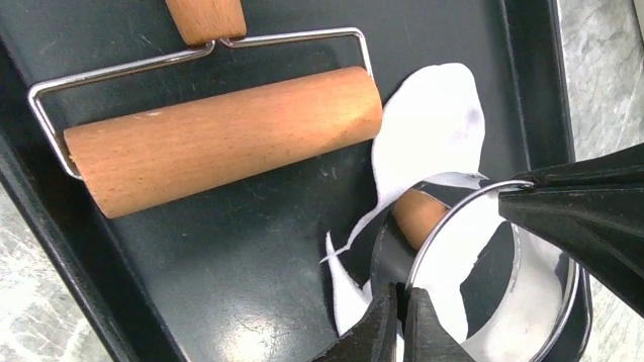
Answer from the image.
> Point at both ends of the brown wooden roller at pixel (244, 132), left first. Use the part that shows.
(83, 180) and (378, 93)
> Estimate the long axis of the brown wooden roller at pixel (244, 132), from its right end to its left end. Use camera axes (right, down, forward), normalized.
x=-0.89, y=0.35, z=-0.30
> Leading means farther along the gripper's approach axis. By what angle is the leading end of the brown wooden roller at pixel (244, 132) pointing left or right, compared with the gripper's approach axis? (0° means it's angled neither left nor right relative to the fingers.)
53° right
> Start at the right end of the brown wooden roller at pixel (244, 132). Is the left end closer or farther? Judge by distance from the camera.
closer
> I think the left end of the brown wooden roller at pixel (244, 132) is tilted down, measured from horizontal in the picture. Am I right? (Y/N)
Y
